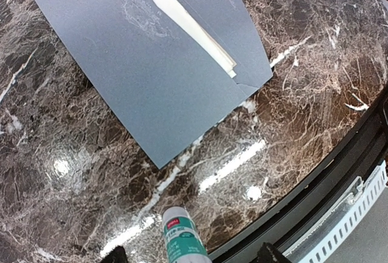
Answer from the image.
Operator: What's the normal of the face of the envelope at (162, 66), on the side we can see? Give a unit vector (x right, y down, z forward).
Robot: (0.17, 0.00, -0.98)
